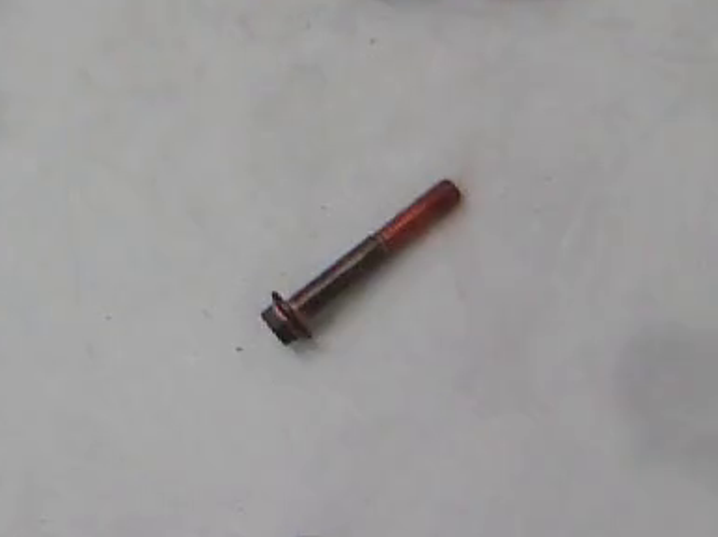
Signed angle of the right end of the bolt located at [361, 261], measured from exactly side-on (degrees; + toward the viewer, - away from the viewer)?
-3
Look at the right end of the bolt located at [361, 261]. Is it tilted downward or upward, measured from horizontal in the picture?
Upward.
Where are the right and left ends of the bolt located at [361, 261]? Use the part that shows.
[457, 187] and [272, 330]
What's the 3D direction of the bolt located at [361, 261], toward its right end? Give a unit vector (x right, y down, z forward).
x=0.79, y=-0.62, z=0.05
